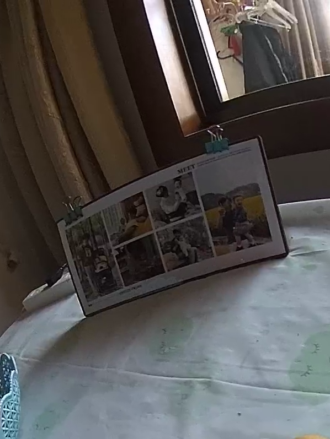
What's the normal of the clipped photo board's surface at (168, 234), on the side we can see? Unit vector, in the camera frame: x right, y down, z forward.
[-0.39, 0.03, -0.92]
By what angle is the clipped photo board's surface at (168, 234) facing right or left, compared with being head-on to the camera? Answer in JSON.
{"direction": "left", "degrees": 23}
